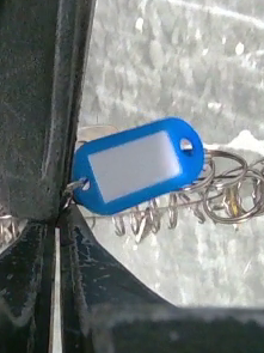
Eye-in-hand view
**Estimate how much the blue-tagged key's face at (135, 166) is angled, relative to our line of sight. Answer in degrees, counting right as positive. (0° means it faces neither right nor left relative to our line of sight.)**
13

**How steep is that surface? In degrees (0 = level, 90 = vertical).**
30°

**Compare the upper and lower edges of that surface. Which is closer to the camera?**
lower

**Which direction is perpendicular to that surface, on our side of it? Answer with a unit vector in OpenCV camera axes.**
(0.21, -0.18, -0.96)

